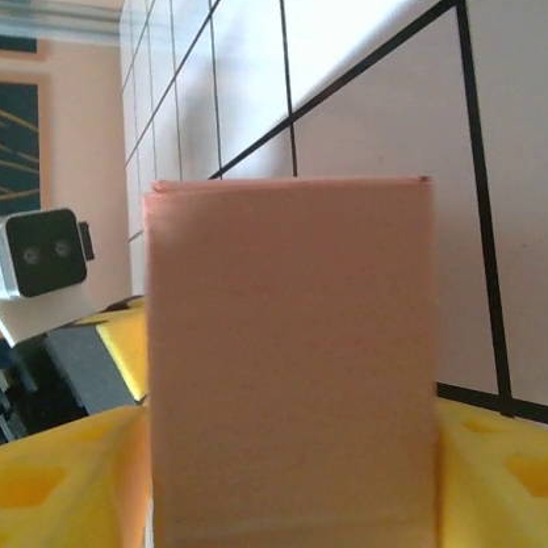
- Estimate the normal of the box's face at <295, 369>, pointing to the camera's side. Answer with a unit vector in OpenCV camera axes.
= [0.03, 0.09, -1.00]
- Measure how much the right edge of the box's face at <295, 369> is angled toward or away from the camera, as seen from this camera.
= 4° away
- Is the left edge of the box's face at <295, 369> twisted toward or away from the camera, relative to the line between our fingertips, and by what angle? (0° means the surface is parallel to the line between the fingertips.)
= 2° toward
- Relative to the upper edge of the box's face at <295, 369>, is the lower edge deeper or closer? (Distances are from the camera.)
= deeper
